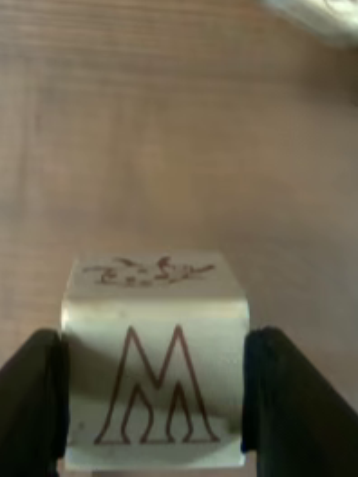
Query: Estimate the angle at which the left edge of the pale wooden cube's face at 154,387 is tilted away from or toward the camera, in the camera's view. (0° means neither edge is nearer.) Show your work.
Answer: Normal (right, down, forward): x=0.05, y=0.20, z=-0.98
Result: 1° toward the camera
